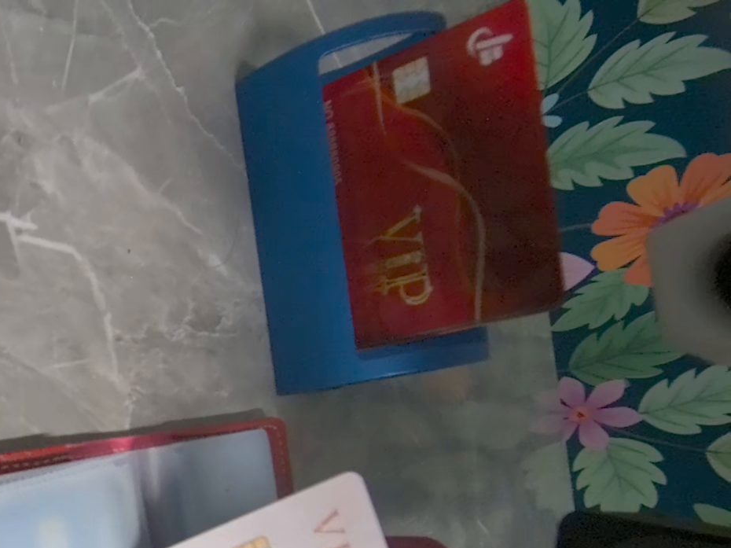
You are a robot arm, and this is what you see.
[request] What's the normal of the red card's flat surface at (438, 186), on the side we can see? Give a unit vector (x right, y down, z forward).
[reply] x=0.12, y=-0.17, z=-0.98
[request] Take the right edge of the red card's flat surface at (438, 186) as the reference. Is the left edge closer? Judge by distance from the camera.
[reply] yes
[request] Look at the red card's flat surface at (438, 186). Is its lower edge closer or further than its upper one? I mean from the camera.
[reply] closer
